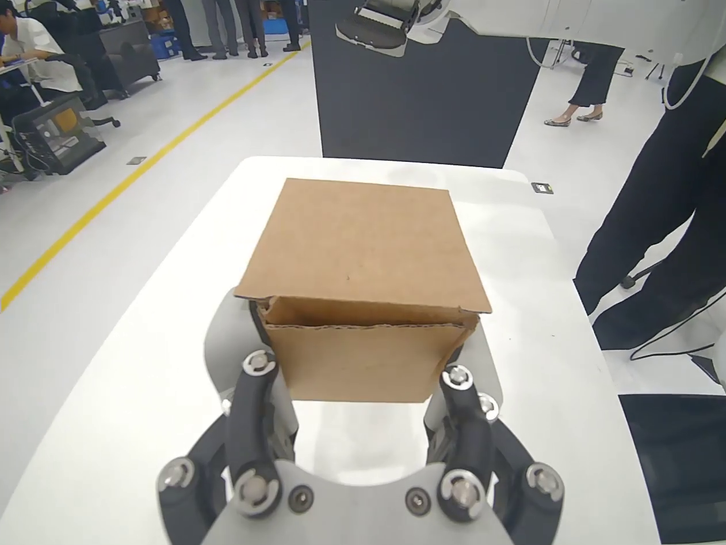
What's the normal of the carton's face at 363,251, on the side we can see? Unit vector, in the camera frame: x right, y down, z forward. [0.07, -0.71, -0.70]
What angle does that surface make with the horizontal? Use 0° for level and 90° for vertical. 5°
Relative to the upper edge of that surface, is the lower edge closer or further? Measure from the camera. Closer
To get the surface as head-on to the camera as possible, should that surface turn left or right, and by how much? Turn it 6° left
